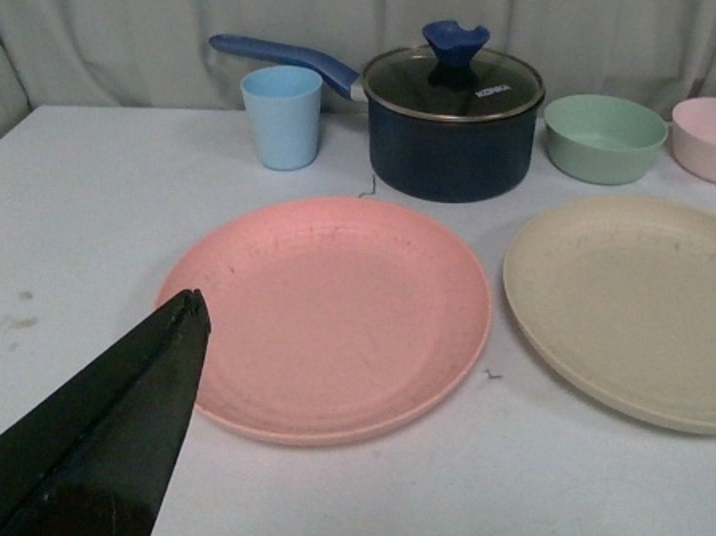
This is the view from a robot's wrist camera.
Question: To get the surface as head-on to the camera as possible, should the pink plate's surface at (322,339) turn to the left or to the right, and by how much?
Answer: turn it right by 5 degrees

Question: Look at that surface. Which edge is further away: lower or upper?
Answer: upper

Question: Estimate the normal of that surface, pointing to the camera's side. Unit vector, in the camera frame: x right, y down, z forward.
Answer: (-0.03, -0.76, -0.65)

